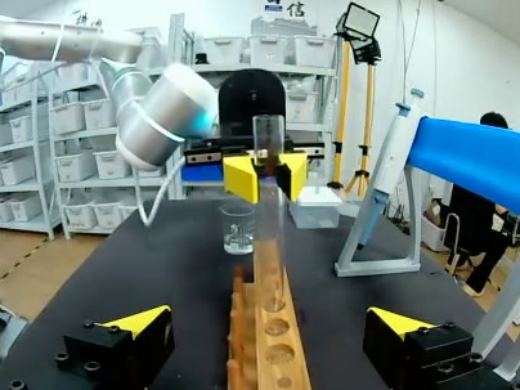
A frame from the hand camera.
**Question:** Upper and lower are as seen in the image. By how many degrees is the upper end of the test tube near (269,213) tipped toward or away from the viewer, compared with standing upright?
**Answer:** Toward by 4 deg.

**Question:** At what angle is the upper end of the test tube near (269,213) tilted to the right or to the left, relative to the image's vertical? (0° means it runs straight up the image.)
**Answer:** Left by 1 deg.

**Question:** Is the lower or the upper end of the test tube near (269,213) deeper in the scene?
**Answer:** Lower.

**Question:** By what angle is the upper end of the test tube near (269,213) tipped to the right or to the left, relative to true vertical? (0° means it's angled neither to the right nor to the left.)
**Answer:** Left by 2 deg.

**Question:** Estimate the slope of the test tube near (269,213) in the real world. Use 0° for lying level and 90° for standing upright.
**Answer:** 85 deg.

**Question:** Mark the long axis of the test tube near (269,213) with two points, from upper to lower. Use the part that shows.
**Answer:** (267,115) and (271,312)

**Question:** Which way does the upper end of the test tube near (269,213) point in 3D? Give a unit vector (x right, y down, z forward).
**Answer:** x=-0.03, y=-0.94, z=-0.35

